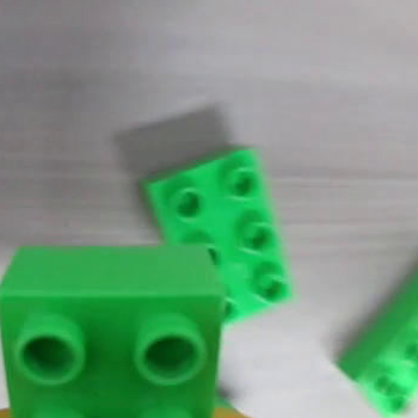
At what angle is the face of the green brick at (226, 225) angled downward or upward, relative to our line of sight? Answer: down by 9°
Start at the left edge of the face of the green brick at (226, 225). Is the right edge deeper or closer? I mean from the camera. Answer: deeper
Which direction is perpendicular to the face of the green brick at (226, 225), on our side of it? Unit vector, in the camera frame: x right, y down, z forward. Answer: x=0.30, y=0.12, z=-0.95
